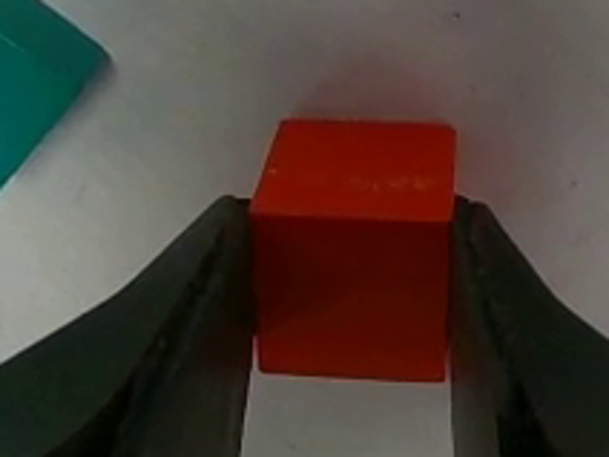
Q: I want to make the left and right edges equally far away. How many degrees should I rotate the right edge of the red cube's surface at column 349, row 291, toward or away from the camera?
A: Turn it 7° away from the camera.
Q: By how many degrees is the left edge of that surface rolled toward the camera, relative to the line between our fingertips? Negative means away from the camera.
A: -3
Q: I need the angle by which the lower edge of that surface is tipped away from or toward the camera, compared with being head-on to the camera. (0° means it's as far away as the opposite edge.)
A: 35° away.
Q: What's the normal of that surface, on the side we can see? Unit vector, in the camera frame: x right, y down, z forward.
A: x=-0.13, y=0.53, z=-0.84
